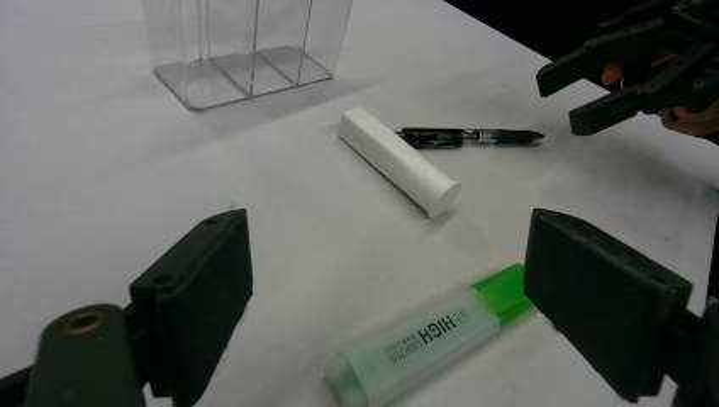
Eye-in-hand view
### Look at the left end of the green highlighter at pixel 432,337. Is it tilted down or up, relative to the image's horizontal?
Down

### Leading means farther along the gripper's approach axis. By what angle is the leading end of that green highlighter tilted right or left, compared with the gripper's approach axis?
58 deg right

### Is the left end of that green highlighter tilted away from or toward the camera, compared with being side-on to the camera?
Toward

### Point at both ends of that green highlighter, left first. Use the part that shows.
330,390 and 534,283

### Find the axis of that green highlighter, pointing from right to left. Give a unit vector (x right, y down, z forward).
[-0.84, 0.21, -0.50]

